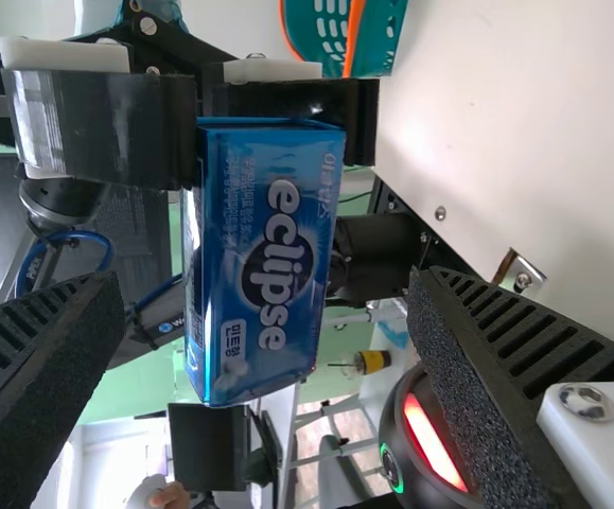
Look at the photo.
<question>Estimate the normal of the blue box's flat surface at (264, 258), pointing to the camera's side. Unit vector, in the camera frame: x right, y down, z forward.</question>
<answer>x=0.47, y=0.36, z=-0.81</answer>
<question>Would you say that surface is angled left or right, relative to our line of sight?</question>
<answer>right</answer>
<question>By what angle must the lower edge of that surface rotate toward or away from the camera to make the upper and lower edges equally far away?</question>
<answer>turn it 23 degrees toward the camera</answer>
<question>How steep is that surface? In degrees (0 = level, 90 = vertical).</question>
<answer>83 degrees</answer>
